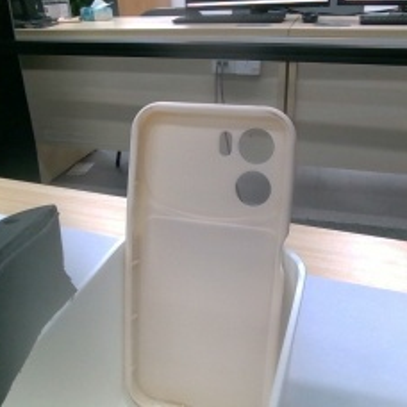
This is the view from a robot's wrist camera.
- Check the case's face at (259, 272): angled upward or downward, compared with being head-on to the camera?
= down
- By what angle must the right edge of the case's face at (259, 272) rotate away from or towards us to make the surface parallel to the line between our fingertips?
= turn it away from us by 12 degrees
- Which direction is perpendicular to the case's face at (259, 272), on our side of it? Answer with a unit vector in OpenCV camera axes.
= [-0.24, 0.16, -0.96]
